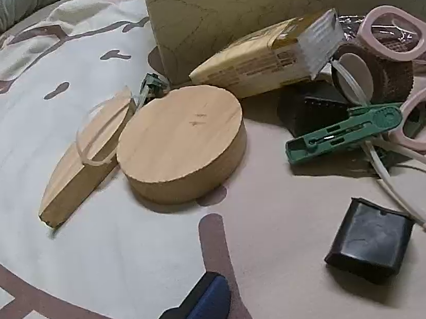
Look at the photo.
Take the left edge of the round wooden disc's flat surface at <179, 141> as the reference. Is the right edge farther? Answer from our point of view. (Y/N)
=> N
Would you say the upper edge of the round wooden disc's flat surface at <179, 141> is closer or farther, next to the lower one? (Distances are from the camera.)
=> farther
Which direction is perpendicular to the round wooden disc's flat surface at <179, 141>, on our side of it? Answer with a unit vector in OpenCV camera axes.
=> x=-0.25, y=-0.65, z=-0.72
